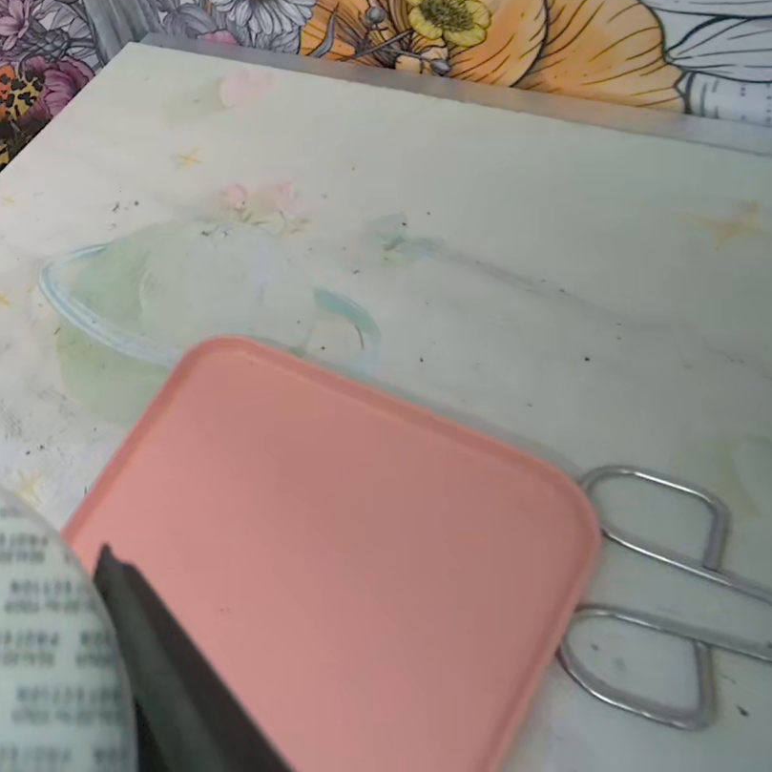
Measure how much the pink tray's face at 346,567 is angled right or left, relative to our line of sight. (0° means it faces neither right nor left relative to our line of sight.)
Left by 6 degrees
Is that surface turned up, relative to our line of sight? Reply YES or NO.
YES
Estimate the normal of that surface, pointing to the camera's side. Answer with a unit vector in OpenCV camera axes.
[-0.08, -0.51, -0.86]
